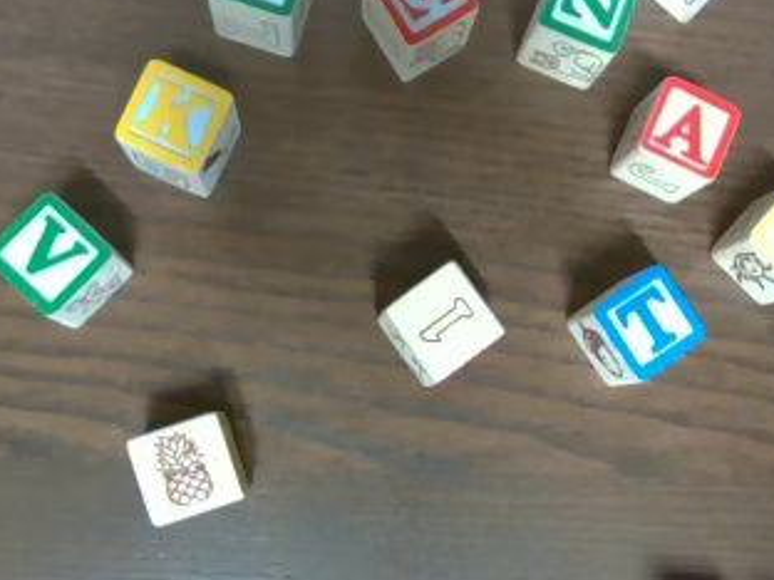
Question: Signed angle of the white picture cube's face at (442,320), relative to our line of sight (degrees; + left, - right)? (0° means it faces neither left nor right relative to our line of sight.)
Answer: -7

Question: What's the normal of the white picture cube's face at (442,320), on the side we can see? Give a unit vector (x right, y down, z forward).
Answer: [0.06, -0.14, -0.99]

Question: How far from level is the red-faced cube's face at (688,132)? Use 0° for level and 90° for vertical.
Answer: 2°

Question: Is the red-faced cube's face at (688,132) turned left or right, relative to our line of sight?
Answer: right

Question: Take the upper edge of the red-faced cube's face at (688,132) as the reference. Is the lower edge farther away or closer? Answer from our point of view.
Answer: closer

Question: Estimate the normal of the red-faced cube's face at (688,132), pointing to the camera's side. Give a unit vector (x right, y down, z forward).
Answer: [0.07, -0.15, -0.99]

